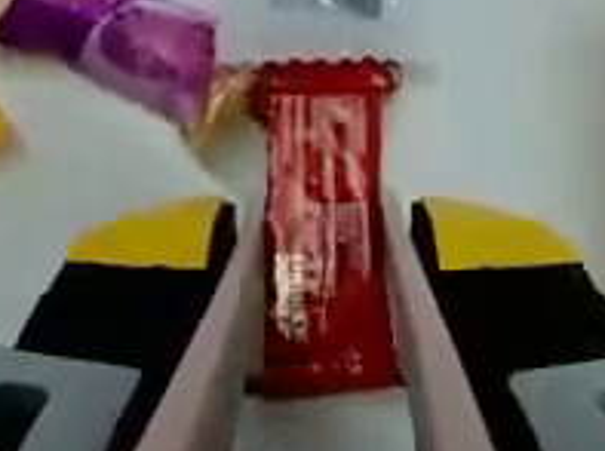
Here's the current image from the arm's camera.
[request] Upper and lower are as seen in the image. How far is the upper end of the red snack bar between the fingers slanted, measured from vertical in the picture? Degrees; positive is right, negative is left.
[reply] -2
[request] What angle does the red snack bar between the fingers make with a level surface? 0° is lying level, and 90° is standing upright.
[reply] 0 deg.
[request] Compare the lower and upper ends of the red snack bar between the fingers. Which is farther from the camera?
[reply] The upper end.
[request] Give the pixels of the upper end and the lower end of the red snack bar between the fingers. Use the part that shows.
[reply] x=319, y=63 and x=328, y=397
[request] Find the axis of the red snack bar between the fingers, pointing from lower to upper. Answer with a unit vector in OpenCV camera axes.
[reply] x=-0.01, y=-0.99, z=0.17
